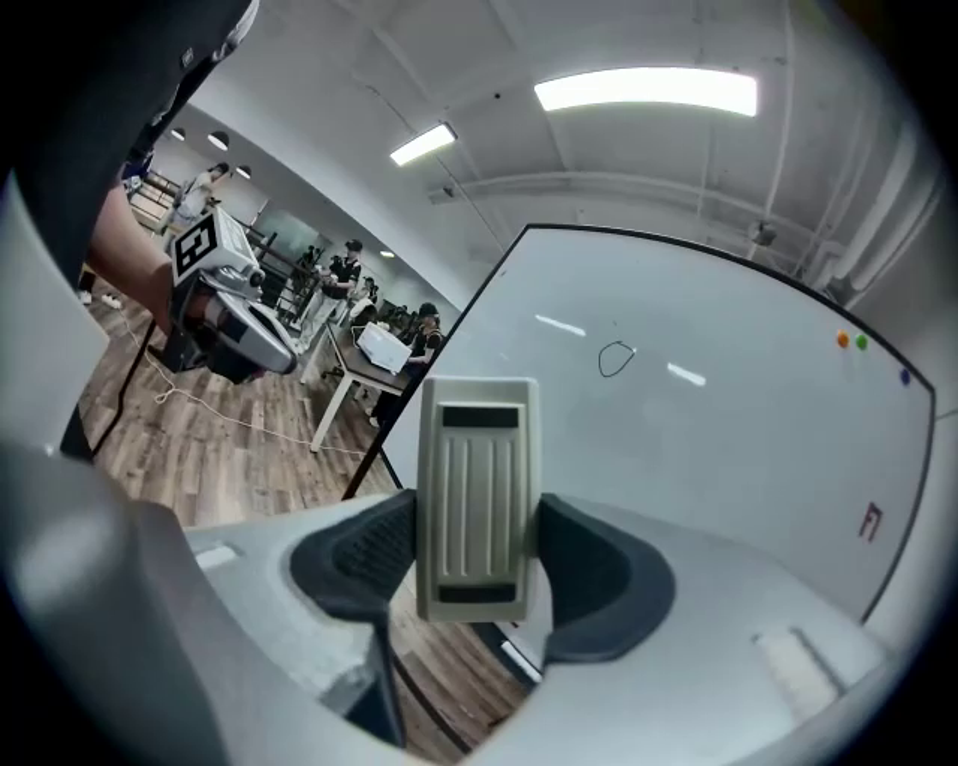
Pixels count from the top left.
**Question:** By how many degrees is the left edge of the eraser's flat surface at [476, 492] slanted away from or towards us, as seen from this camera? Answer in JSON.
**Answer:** {"direction": "towards", "degrees": 1}

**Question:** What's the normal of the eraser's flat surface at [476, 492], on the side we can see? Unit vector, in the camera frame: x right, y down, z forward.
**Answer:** x=0.03, y=-0.33, z=-0.94

